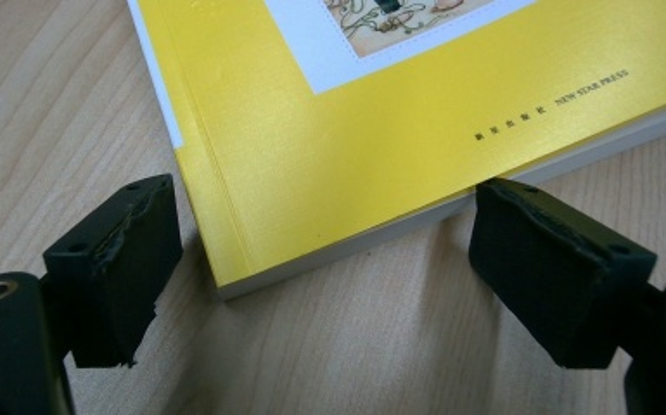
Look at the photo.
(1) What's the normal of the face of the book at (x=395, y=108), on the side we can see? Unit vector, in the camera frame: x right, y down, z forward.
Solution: [-0.02, -0.36, -0.93]
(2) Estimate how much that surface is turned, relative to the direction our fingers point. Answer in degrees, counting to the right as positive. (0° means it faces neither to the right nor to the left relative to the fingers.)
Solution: -8
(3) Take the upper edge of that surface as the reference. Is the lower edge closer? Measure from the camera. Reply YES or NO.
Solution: YES
